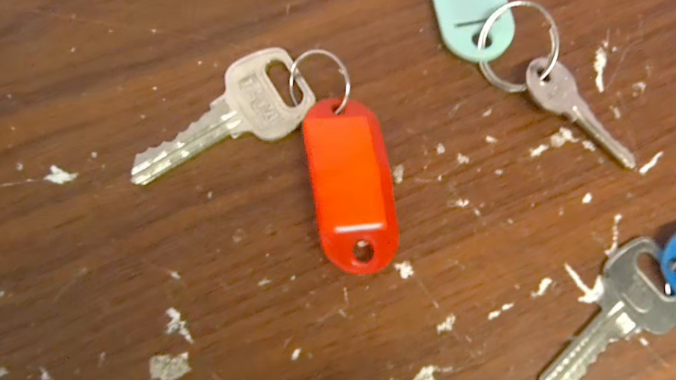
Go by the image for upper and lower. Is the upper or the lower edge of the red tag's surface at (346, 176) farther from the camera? The upper edge.
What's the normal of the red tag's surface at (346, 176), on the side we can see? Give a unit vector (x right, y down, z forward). (-0.04, -0.28, -0.96)
